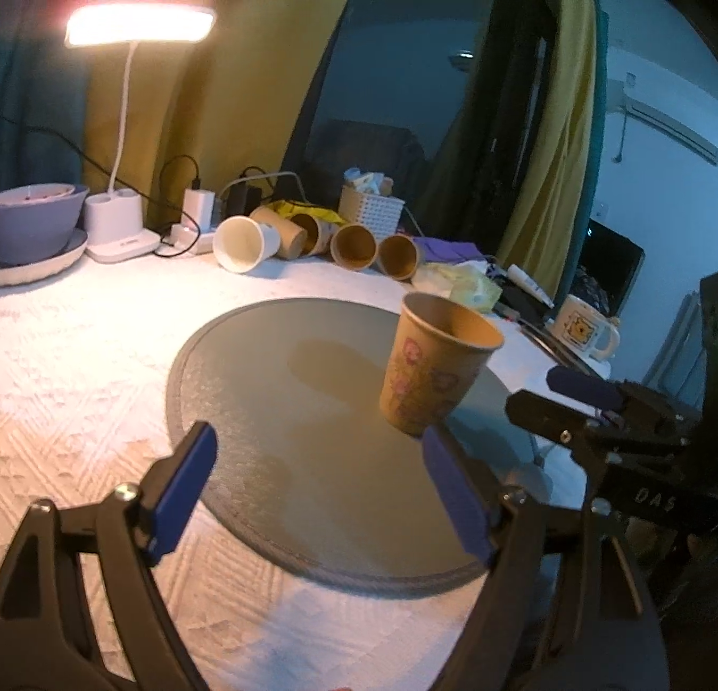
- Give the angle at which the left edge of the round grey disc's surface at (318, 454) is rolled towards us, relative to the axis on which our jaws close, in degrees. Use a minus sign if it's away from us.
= 12
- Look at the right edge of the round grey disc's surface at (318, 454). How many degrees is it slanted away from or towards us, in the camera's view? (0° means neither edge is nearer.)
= 16 degrees away.
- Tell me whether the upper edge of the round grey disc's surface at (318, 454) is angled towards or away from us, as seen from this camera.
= Away.
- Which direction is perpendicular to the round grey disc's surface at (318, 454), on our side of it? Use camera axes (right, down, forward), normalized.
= x=0.29, y=-0.82, z=-0.49
